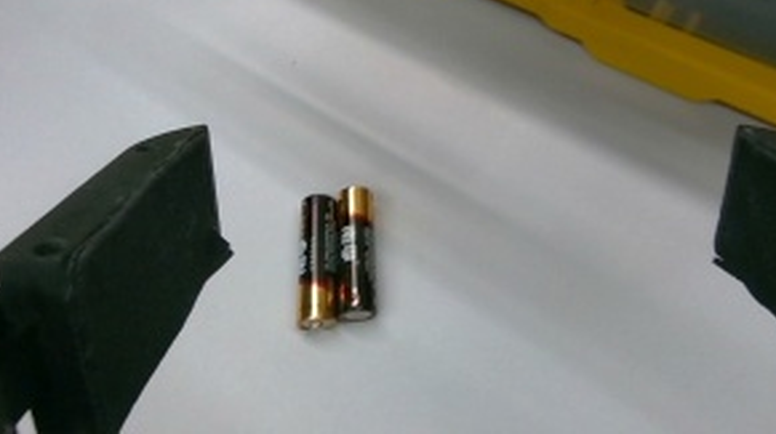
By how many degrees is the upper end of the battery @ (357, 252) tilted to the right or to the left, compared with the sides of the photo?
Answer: 1° left.
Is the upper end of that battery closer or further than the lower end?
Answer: Further.
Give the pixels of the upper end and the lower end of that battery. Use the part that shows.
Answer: (355, 187) and (358, 320)
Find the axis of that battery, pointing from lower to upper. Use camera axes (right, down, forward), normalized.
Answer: x=-0.05, y=-0.90, z=0.42
